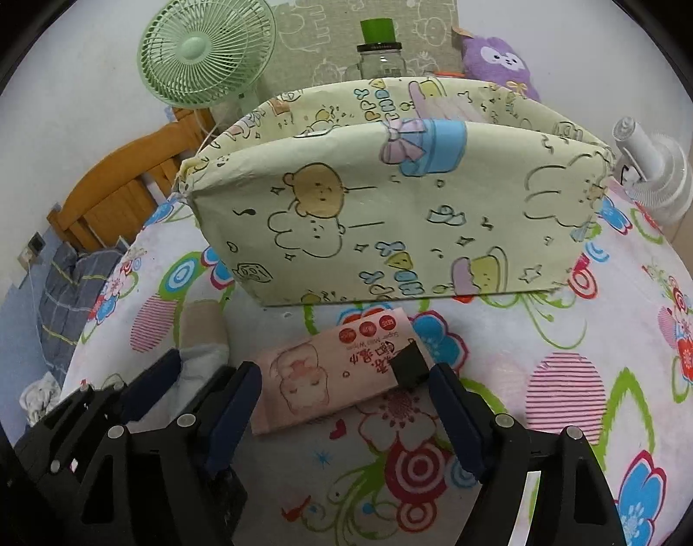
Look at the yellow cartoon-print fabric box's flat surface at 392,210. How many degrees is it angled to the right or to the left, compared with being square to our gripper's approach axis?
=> Left by 3°
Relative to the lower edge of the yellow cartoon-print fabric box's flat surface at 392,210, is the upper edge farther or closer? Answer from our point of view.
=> Closer
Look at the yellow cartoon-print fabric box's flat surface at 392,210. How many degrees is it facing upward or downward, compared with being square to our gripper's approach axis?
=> Down by 39°
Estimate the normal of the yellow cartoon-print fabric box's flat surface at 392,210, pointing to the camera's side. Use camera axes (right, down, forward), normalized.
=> x=-0.04, y=0.75, z=-0.66
